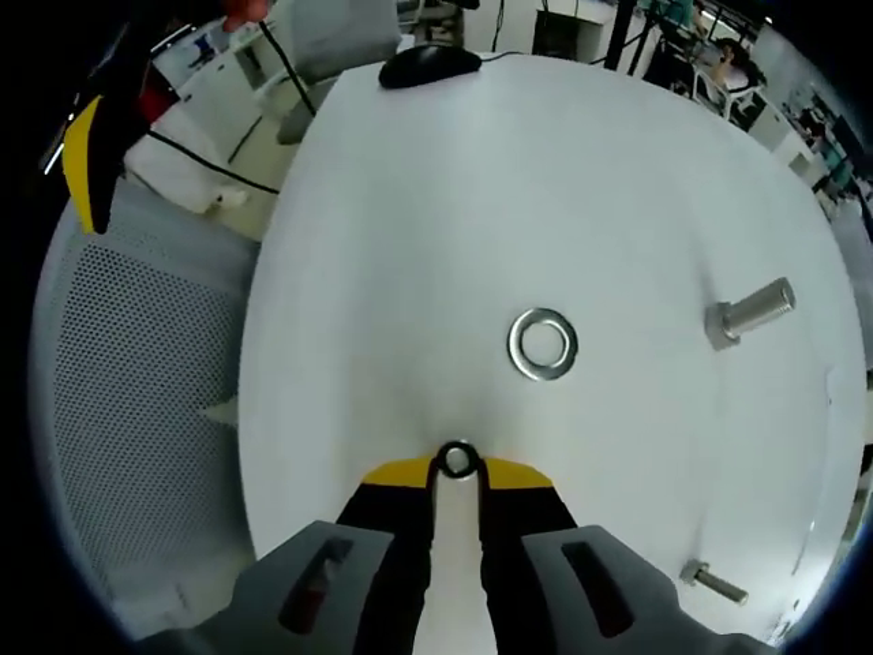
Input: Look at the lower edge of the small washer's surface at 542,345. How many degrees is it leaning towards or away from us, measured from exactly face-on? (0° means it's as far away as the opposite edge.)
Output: 13 degrees towards
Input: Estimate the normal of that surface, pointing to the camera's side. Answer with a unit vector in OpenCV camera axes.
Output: x=-0.10, y=-0.29, z=-0.95
